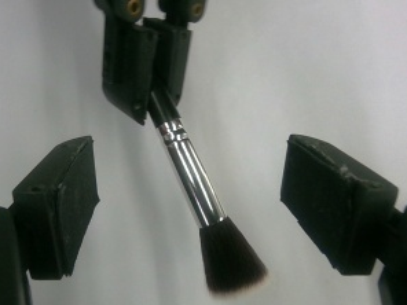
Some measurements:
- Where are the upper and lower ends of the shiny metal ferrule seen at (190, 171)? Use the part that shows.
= (167, 121) and (214, 223)
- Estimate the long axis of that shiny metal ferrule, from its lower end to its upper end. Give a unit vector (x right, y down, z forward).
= (-0.43, -0.90, 0.05)
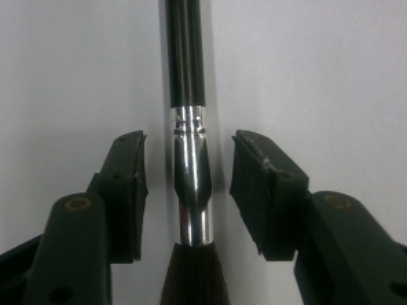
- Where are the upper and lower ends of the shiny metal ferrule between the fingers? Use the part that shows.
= (186, 106) and (197, 245)
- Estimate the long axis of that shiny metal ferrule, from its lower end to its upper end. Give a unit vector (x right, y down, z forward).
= (-0.09, -0.99, 0.05)
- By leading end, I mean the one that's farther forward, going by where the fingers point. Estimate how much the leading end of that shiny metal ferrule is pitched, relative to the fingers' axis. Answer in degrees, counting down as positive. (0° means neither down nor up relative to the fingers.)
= -71
